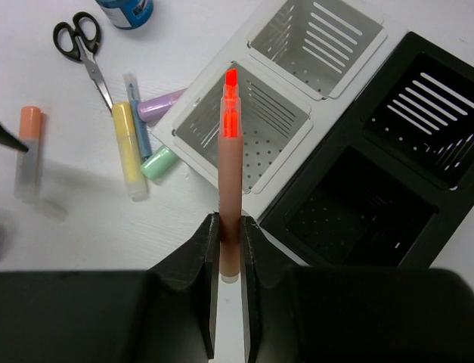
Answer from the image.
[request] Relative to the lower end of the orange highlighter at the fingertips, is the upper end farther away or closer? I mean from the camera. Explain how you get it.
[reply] Ends: upper [231, 69]; lower [229, 282]
Axis, lower to upper (right, down, forward): x=0.02, y=-0.93, z=-0.36
Result: Closer
